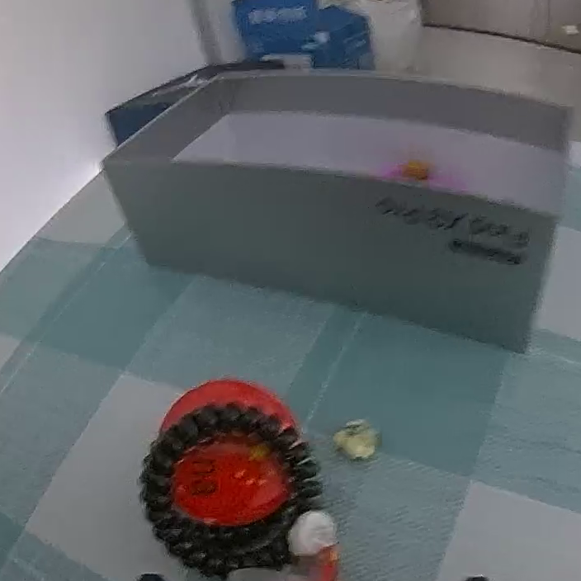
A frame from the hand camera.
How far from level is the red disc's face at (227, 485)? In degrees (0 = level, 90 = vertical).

37 deg.

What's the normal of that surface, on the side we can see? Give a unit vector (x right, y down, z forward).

[0.17, -0.29, -0.94]

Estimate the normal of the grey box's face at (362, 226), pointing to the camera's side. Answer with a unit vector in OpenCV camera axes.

[-0.45, 0.66, -0.60]

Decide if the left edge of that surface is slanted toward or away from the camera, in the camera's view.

Away from the camera.

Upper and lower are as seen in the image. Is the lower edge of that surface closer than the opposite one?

No.

